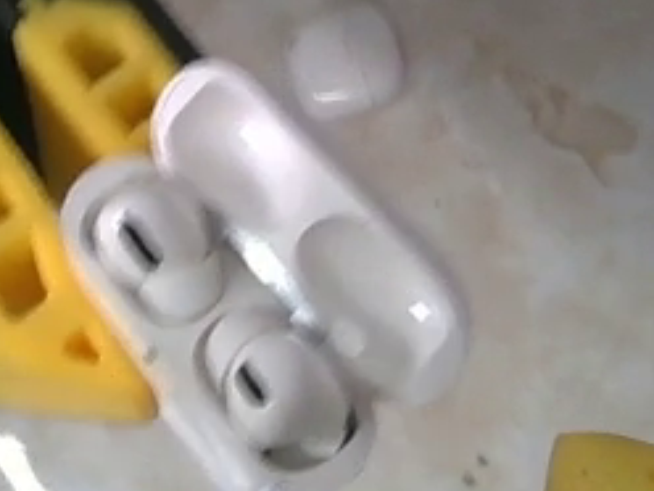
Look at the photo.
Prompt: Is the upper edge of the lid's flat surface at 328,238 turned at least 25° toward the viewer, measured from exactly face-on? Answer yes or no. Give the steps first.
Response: Normal (right, down, forward): (-0.47, 0.23, -0.85)
Result: no

